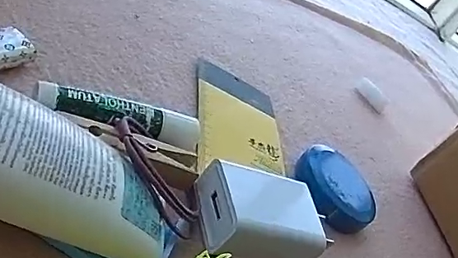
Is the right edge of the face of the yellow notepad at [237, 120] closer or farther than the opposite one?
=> Farther.
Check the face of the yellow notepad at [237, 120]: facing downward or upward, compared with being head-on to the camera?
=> Upward.
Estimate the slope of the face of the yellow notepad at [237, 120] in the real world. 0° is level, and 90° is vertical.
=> 1°.
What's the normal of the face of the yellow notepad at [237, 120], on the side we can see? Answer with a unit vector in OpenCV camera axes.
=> x=0.54, y=-0.67, z=-0.52
